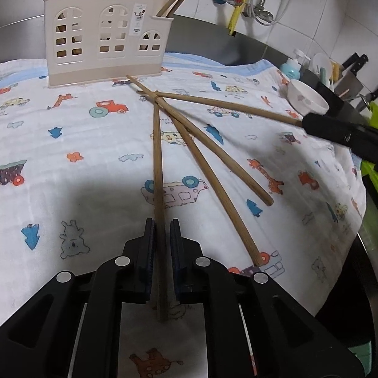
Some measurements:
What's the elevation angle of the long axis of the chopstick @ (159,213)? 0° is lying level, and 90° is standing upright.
0°
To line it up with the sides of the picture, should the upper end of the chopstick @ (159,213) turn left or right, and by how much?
Turn it right by 2°
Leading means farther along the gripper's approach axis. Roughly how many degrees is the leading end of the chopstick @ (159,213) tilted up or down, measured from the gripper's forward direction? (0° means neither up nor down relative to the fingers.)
Up by 37°
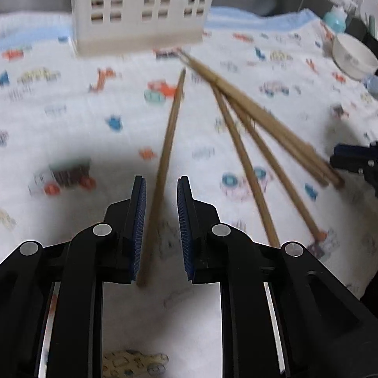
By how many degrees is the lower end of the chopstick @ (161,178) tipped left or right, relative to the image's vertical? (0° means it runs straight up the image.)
Left by 11°
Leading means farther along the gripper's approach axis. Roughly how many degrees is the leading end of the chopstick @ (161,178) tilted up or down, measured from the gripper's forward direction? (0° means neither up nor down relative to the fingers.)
Up by 31°
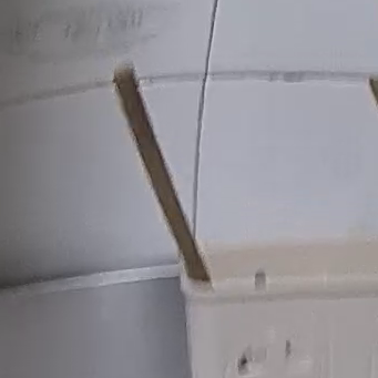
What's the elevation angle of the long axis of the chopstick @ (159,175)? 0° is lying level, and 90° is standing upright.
63°
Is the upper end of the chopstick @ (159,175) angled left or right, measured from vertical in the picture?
Left
